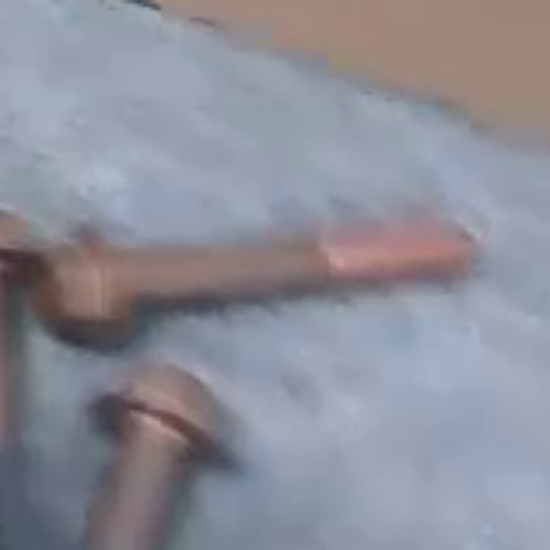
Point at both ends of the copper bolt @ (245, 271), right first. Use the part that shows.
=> (474, 241) and (35, 298)
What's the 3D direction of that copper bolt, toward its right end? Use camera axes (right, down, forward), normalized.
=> x=0.85, y=-0.15, z=0.51
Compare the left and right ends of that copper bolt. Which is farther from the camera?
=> the right end
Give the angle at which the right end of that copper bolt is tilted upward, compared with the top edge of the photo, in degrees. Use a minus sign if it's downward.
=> 7
